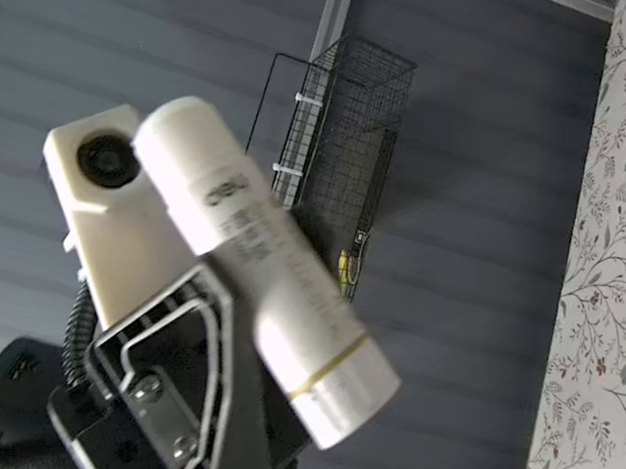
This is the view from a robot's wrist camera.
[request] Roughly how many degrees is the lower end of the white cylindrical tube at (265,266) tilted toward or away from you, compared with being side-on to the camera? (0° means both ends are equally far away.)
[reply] 7 degrees toward
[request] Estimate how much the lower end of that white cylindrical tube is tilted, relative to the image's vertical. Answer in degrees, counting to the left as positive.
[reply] -32
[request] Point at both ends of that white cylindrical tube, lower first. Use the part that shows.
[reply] (364,422) and (163,106)
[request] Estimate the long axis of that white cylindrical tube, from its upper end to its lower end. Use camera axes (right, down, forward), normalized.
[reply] x=0.56, y=0.82, z=-0.10
